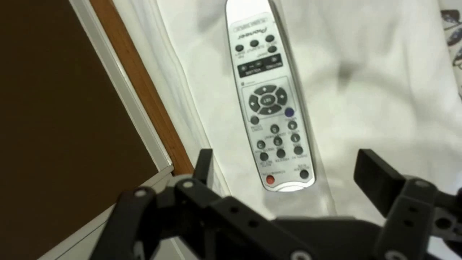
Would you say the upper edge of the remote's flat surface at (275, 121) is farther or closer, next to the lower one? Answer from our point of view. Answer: Closer
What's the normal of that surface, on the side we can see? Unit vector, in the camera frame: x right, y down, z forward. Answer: x=-0.26, y=0.23, z=-0.94
